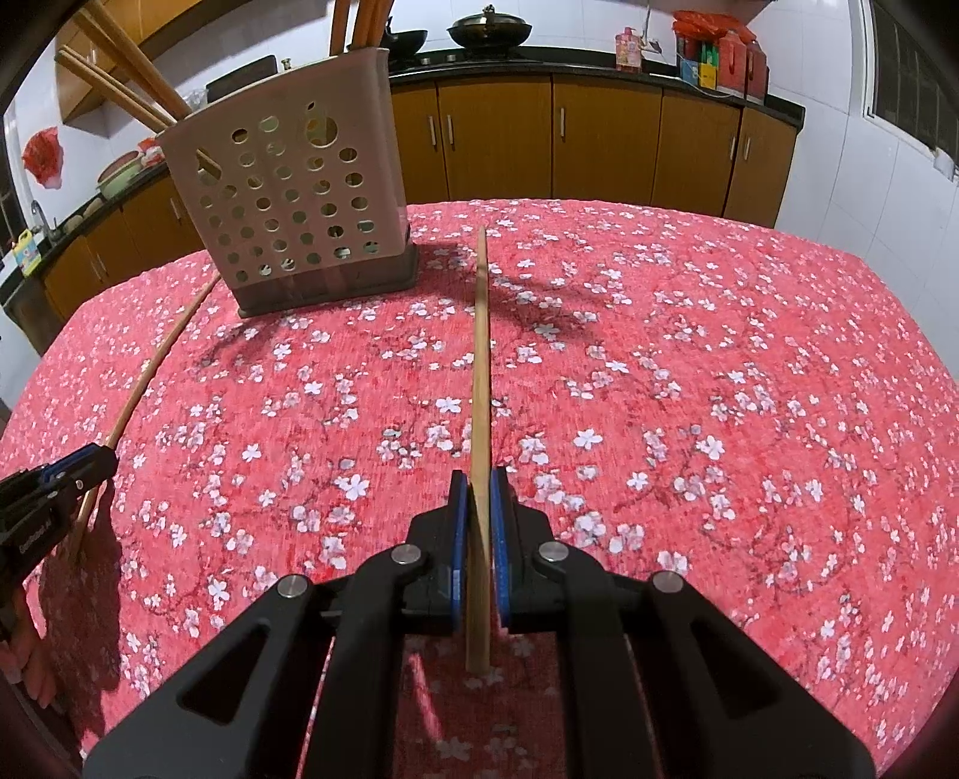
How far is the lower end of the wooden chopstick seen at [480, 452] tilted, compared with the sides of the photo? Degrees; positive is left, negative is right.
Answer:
1
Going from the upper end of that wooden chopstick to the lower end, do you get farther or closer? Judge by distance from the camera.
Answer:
closer
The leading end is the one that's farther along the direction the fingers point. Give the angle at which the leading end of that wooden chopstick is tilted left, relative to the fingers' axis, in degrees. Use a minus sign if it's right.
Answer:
-1
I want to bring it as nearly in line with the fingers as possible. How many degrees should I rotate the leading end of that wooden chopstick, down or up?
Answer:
turn it 35 degrees down
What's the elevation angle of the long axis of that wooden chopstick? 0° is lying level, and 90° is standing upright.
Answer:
1 degree
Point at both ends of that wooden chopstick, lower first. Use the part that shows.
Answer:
[478, 674] and [482, 226]
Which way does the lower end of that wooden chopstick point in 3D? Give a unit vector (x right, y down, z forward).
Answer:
[-0.01, 0.76, -0.65]
